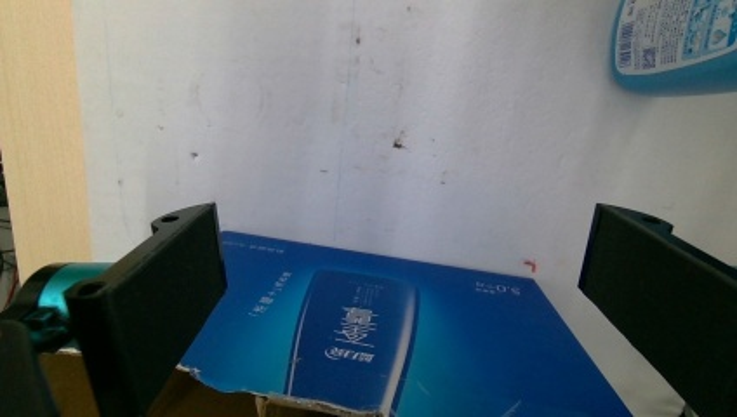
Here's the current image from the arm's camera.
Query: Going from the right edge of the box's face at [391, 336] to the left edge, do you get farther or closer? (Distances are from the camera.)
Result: Closer.
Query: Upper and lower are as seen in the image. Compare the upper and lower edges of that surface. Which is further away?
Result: Upper.
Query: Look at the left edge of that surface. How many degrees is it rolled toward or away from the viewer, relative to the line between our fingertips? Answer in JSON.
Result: {"direction": "toward", "degrees": 8}
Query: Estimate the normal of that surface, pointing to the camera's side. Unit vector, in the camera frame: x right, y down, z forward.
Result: x=0.14, y=-0.96, z=-0.25
